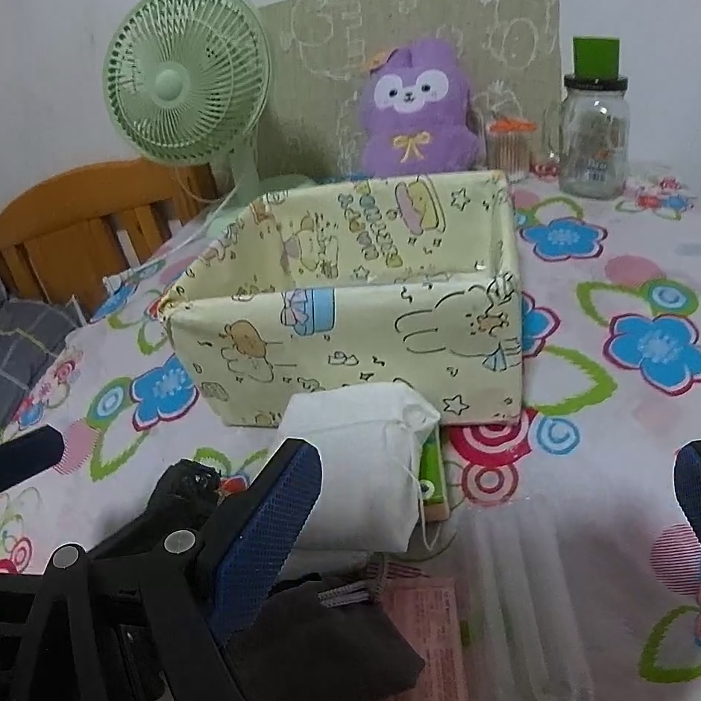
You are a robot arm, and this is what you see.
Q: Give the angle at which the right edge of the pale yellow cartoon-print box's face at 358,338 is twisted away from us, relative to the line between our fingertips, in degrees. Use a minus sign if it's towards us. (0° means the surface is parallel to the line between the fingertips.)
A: 3
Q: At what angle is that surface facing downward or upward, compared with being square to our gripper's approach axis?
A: 22° down
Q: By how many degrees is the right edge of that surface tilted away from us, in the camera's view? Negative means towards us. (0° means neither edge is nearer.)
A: -14
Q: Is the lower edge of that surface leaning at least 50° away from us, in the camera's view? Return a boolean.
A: false
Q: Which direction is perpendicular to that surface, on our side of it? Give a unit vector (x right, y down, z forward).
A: [-0.19, 0.66, -0.73]
